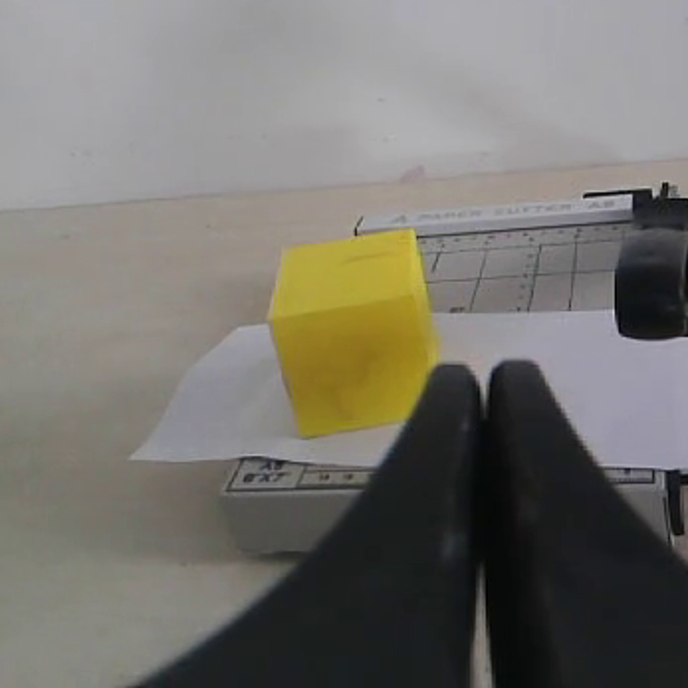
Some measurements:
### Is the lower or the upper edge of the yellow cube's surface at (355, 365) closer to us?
The upper edge

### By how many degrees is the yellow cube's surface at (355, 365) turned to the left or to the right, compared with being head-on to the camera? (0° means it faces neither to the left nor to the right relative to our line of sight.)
2° to the left

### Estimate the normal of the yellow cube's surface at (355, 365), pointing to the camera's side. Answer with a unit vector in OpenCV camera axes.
x=-0.04, y=0.57, z=-0.82

